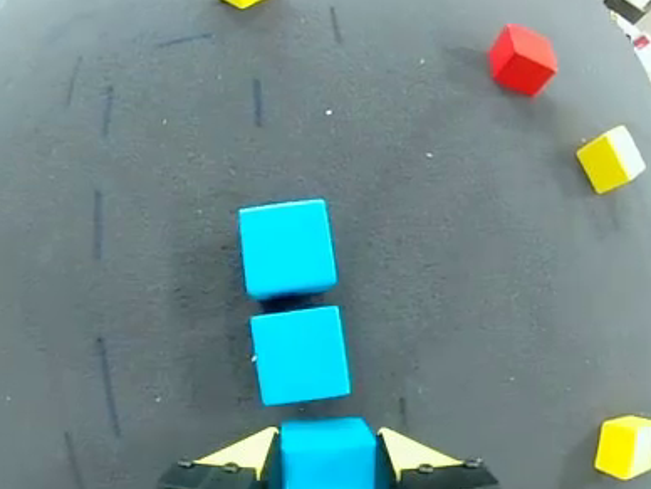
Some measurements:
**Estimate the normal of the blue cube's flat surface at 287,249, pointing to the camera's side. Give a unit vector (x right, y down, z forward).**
(0.09, -0.21, -0.97)

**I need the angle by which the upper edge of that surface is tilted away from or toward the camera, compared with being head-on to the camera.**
away by 12 degrees

